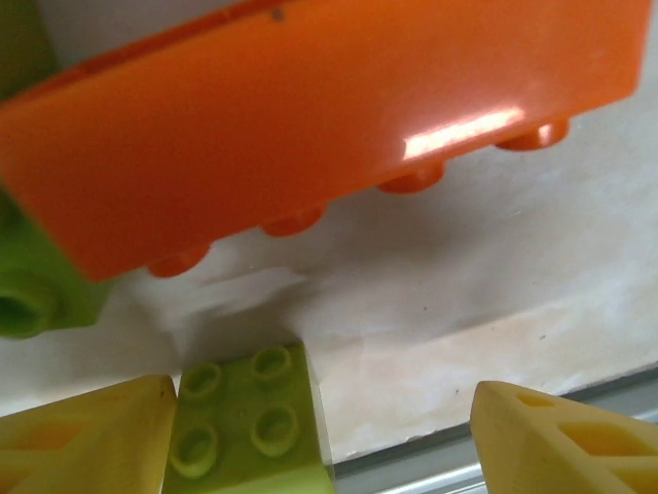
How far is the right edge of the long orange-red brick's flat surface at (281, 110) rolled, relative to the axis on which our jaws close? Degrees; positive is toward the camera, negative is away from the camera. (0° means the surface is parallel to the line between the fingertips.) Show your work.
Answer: Normal (right, down, forward): [0.16, 0.55, -0.82]
Line between the fingertips: [1.00, 0.01, 0.01]
Result: -9
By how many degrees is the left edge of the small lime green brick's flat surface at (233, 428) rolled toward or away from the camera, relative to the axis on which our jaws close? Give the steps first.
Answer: Normal (right, down, forward): [-0.15, -0.79, -0.59]
Line between the fingertips: [1.00, 0.01, 0.01]
Result: 9 deg away.
